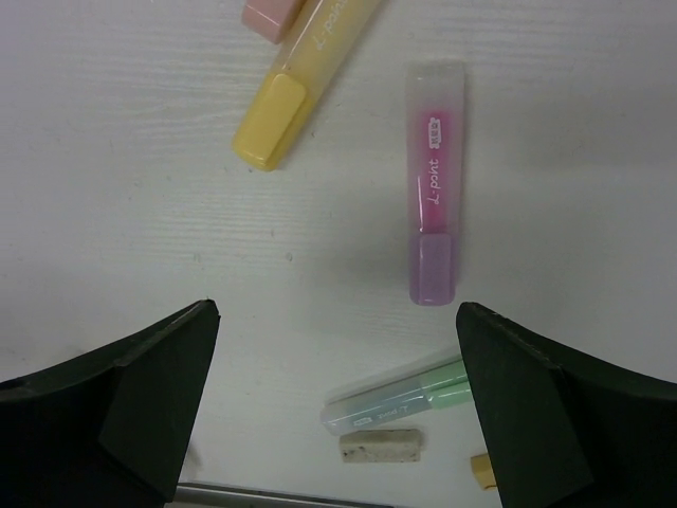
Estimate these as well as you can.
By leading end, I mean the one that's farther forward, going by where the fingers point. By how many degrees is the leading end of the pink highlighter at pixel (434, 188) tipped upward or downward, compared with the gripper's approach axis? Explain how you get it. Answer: Ends: upper (436, 62); lower (432, 305)
Axis, lower to upper (right, down, forward): [-0.07, -0.92, -0.39]
Fingers: [0.00, -0.76, 0.65]
Result: 64° upward
